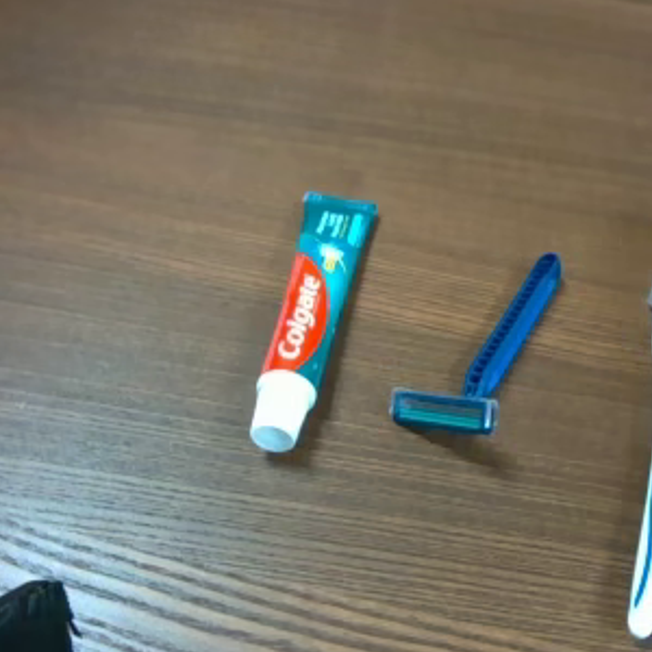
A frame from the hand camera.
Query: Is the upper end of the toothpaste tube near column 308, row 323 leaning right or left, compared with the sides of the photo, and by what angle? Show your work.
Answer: Ends: upper column 347, row 194; lower column 269, row 451
Result: Right by 17°.
